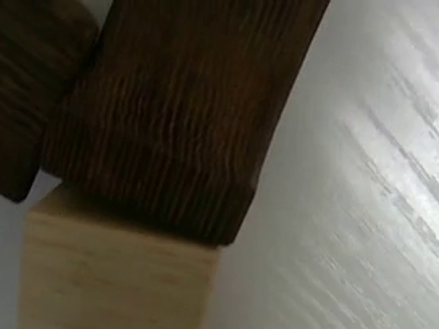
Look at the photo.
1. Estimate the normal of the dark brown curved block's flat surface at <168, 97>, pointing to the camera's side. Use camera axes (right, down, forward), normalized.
(0.09, -0.19, -0.98)
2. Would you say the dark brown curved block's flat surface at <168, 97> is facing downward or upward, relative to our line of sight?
Up
